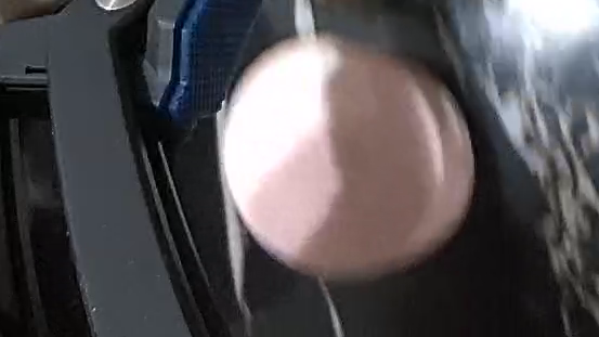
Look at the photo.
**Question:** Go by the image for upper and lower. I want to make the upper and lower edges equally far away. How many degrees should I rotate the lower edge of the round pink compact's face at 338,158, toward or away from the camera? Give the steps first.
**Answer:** Normal (right, down, forward): [-0.55, 0.05, -0.84]
Result: turn it toward the camera by 3°

